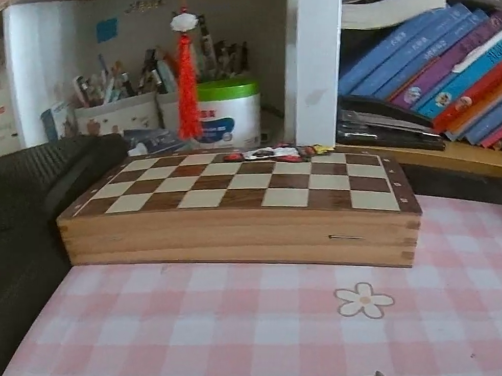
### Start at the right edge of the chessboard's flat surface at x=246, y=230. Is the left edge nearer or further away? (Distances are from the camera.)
Further away

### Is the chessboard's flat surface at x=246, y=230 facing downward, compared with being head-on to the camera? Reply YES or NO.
YES

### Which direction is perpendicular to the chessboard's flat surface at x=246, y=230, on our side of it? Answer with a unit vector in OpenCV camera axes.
x=-0.17, y=0.32, z=-0.93

